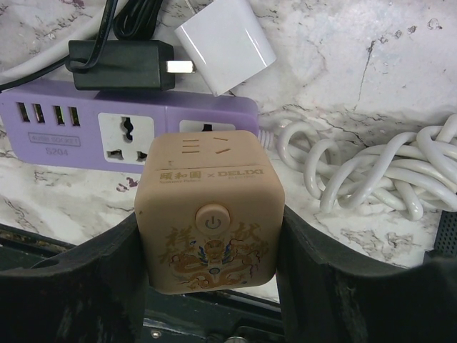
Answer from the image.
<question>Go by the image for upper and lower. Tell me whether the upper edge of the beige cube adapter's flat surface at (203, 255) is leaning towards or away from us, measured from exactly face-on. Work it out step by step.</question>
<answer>Normal (right, down, forward): x=0.11, y=0.44, z=-0.89
Result: towards us</answer>
